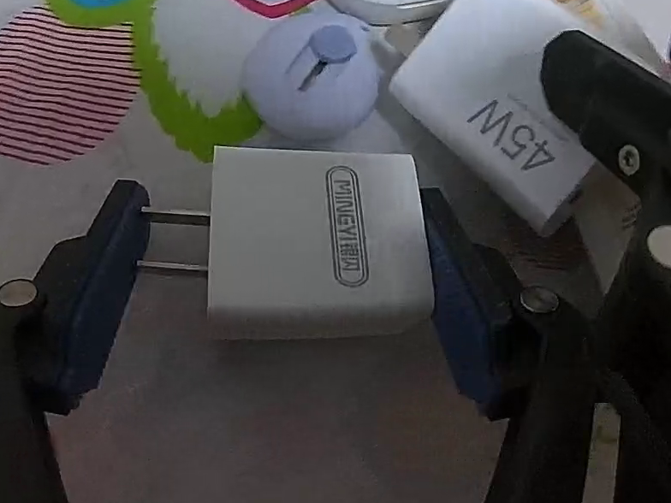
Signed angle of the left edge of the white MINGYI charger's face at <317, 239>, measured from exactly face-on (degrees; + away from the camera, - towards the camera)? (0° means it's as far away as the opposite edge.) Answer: -7
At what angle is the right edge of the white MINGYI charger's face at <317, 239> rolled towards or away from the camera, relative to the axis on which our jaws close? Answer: Away from the camera by 2 degrees.
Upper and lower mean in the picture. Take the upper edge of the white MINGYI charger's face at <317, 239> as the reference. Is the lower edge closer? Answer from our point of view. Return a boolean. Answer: True
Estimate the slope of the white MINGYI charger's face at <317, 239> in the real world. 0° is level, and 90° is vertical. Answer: 1 degree.
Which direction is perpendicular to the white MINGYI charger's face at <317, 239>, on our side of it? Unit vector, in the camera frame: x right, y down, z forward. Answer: x=0.15, y=-0.27, z=-0.95
